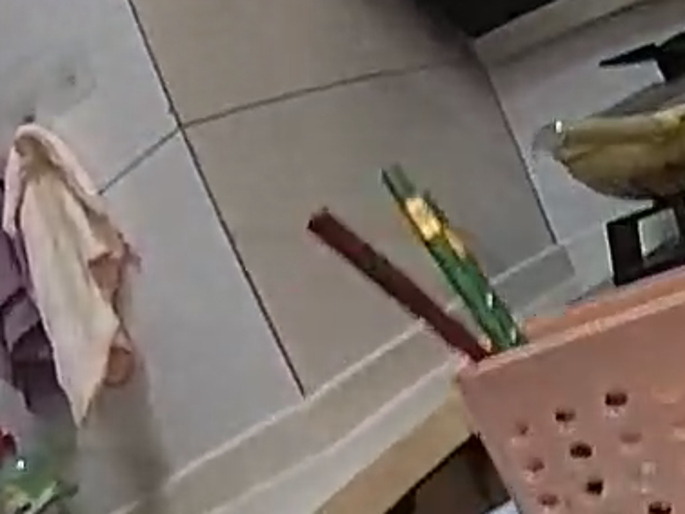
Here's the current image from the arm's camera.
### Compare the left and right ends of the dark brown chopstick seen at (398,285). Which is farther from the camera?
The right end.

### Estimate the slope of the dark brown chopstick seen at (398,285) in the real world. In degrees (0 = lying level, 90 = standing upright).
66°.

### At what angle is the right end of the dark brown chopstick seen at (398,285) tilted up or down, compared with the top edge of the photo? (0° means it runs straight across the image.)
Down by 40°.

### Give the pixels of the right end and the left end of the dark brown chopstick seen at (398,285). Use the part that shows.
(484,358) and (312,215)

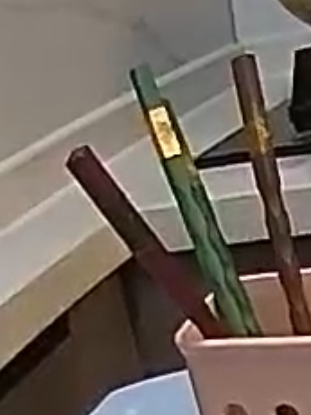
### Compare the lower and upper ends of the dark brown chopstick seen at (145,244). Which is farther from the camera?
The lower end.

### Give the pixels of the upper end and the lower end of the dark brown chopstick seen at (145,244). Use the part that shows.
(72,151) and (220,336)

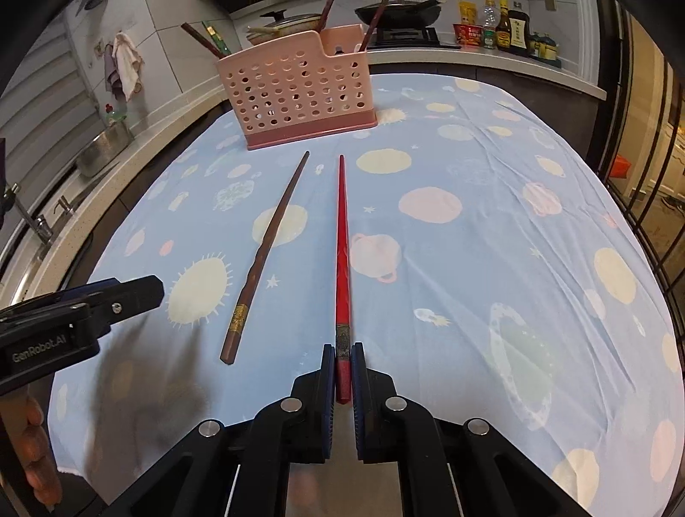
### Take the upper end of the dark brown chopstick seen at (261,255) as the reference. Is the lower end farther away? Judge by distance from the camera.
No.

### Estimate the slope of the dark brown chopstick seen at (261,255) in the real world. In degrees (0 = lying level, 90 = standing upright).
1°.

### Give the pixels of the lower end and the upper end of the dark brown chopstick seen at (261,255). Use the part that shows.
(225,363) and (308,151)

